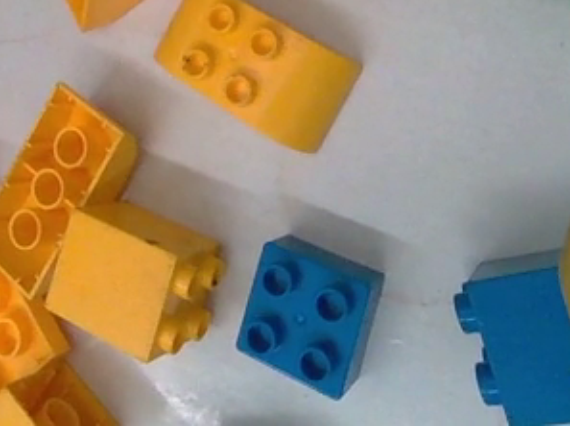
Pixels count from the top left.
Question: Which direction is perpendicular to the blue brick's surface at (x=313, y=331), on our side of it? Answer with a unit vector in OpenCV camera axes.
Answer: (-0.33, 0.04, -0.94)

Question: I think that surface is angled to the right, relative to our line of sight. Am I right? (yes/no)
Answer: no

